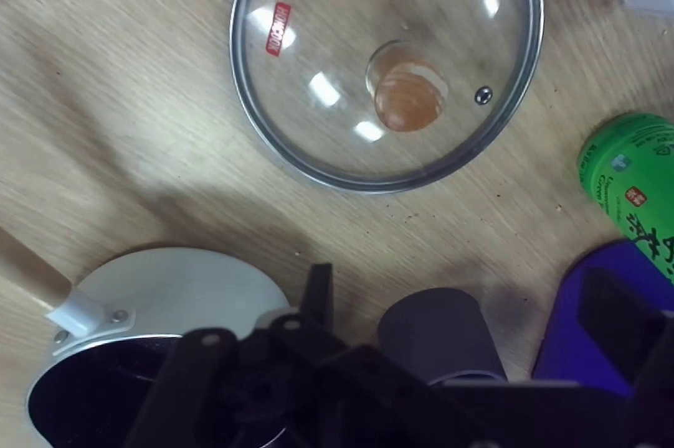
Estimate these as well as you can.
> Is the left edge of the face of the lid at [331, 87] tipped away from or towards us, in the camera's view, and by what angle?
Towards by 5 degrees.
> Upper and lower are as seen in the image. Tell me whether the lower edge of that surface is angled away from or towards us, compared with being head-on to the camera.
Away.
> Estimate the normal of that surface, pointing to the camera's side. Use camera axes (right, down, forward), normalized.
x=0.10, y=0.62, z=-0.78
